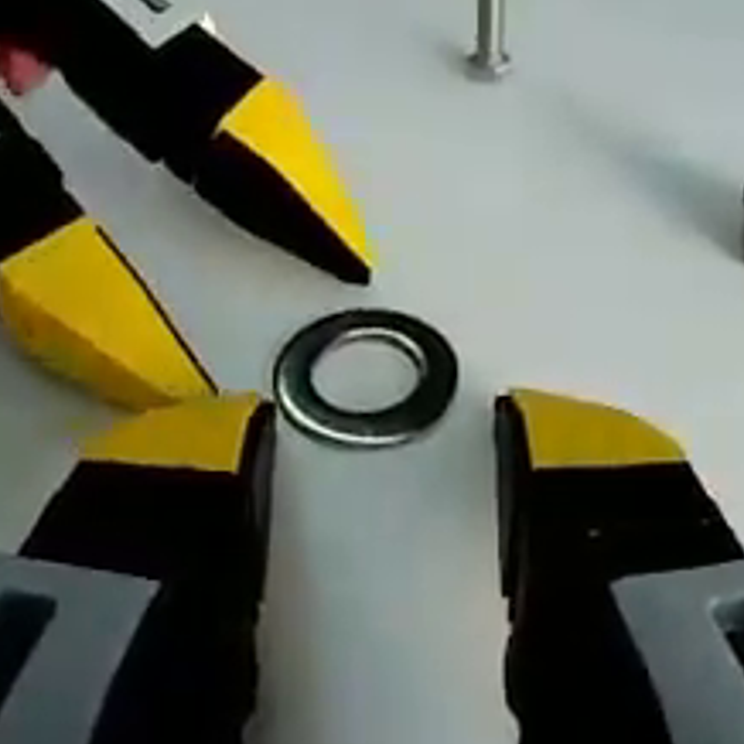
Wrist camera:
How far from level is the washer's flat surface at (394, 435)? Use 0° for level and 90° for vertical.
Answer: 2°.
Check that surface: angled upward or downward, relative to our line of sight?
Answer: Up.
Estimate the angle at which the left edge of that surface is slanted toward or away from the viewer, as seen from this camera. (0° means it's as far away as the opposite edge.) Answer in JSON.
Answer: {"direction": "away", "degrees": 3}
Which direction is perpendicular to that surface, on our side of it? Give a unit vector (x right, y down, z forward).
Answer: x=-0.06, y=-0.65, z=-0.76
